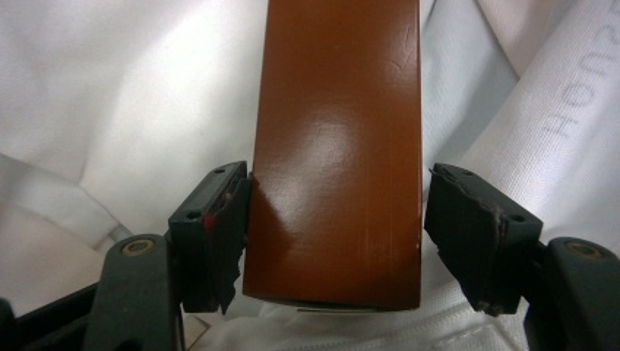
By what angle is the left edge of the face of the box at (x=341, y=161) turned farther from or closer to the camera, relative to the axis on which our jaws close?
farther from the camera by 7°

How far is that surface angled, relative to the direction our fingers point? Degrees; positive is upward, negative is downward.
27

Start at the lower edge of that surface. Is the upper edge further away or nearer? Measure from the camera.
further away

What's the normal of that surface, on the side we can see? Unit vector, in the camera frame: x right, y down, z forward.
x=-0.11, y=-0.16, z=-0.98

